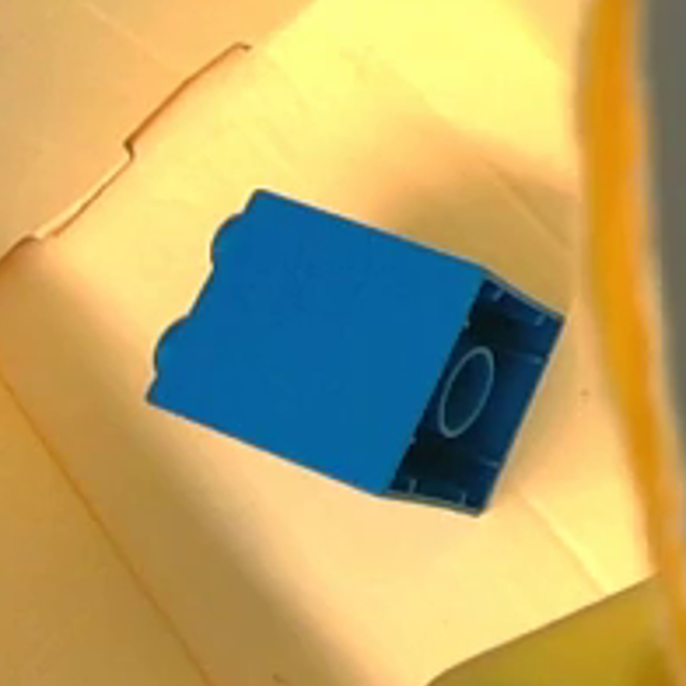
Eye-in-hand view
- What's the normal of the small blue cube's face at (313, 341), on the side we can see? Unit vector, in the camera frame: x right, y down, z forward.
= x=-0.43, y=-0.14, z=-0.89
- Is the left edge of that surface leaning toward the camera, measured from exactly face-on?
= No
